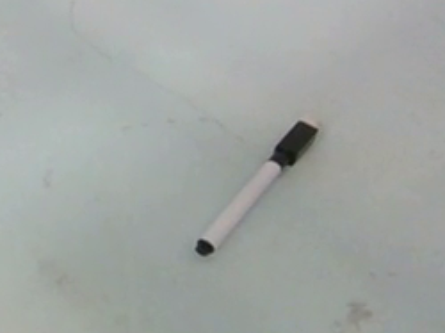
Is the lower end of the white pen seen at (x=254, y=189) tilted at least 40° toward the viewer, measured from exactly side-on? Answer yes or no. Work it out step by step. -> Ends: lower (x=199, y=254); upper (x=313, y=122)
Axis, upper to lower (right, down, forward): x=-0.53, y=0.67, z=-0.52
Result: no
